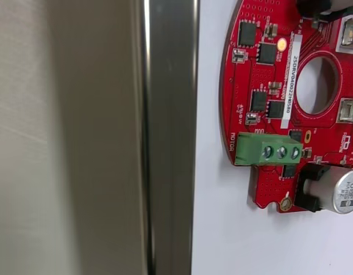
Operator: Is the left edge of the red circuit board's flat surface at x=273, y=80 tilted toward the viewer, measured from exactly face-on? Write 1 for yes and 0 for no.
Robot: 1
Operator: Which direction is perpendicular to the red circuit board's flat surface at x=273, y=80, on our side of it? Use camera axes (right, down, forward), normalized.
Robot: x=0.43, y=0.07, z=-0.90
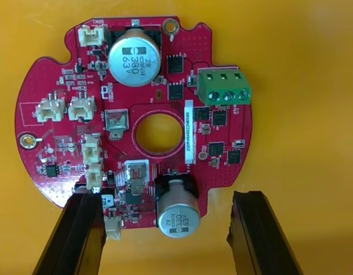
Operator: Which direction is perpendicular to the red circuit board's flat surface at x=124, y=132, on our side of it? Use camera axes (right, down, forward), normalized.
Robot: x=0.10, y=0.51, z=-0.86
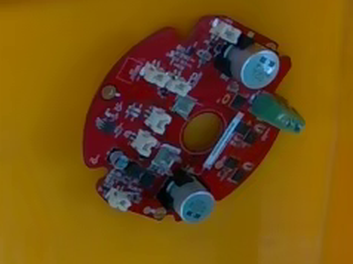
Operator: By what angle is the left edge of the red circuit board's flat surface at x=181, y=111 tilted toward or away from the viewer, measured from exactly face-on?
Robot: Toward the viewer by 30 degrees.
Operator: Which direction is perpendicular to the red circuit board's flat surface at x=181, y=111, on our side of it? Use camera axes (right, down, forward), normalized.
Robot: x=0.44, y=0.45, z=-0.78
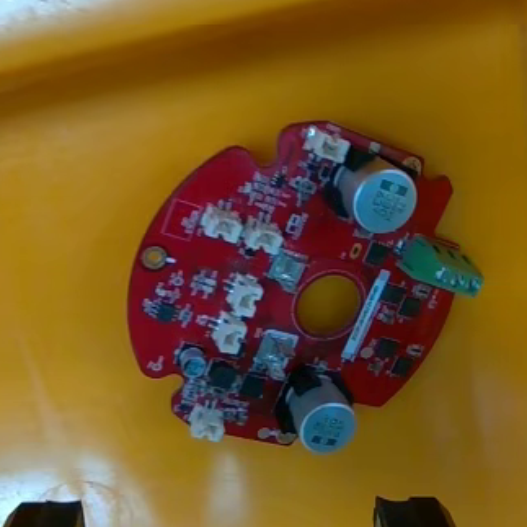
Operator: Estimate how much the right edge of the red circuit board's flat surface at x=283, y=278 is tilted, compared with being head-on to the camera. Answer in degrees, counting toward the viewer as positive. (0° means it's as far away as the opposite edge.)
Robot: -18
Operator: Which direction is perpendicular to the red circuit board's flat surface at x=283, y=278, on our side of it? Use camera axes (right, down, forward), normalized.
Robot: x=0.25, y=0.40, z=-0.88
